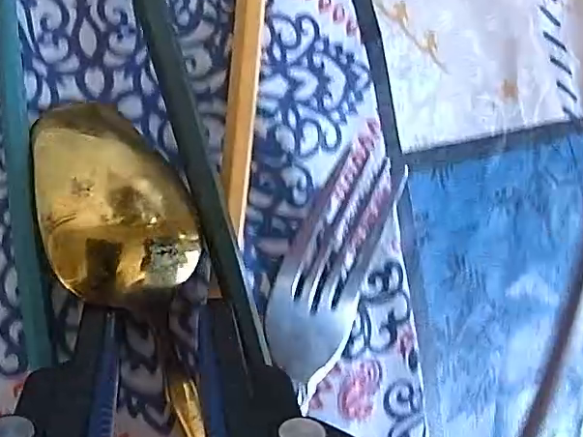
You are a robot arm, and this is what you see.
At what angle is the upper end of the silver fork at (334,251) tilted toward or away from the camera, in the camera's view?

away by 14°

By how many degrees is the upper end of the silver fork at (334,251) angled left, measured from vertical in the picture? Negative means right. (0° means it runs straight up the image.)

-20

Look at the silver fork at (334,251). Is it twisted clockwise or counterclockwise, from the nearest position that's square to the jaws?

clockwise

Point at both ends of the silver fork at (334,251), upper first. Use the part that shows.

(379,119) and (283,381)

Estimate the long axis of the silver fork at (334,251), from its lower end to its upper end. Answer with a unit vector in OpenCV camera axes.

(0.35, -0.90, 0.26)

